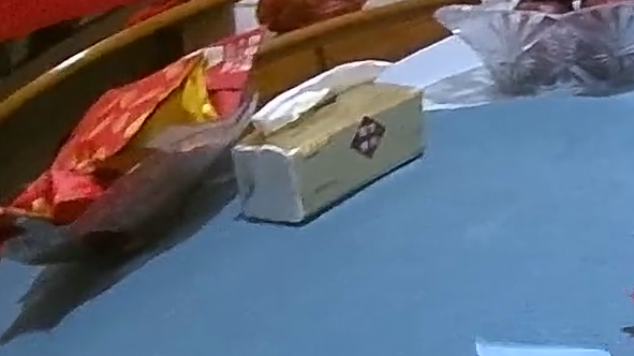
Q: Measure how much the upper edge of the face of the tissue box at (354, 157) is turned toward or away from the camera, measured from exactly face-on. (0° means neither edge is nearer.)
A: 12 degrees toward
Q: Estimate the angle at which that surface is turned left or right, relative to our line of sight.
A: 39 degrees right
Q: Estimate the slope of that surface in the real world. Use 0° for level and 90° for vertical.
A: 84 degrees
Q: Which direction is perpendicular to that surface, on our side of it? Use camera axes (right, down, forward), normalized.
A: x=0.57, y=0.17, z=-0.80
